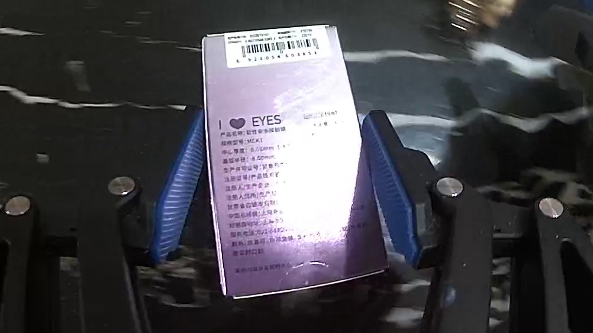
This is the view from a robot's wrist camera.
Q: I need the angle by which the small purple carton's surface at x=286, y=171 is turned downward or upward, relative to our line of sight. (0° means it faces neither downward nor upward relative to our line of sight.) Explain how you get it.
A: Normal (right, down, forward): (0.13, -0.19, -0.97)
Result: Upward by 10°.
